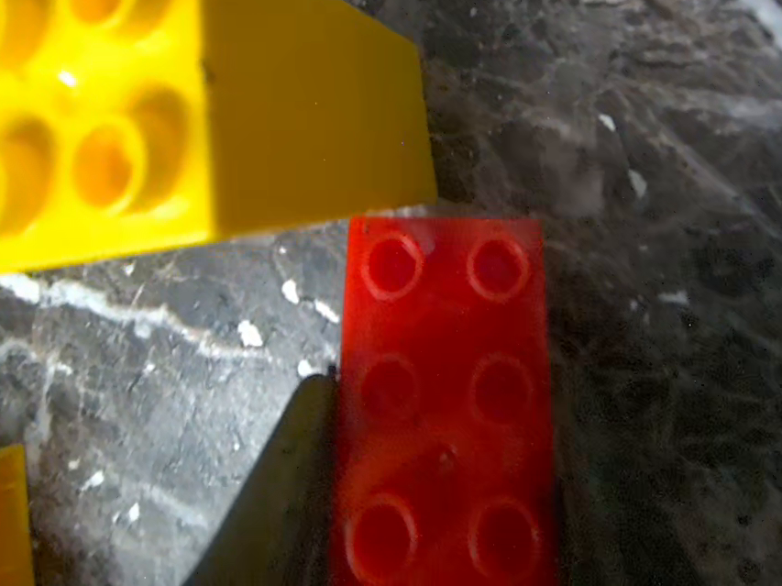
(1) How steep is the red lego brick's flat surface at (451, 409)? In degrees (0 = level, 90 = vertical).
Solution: 26°
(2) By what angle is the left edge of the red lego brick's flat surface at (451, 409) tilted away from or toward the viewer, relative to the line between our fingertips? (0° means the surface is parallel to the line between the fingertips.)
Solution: 0°
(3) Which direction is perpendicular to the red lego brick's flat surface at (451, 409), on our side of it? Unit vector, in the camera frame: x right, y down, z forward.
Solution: (-0.06, -0.18, -0.98)
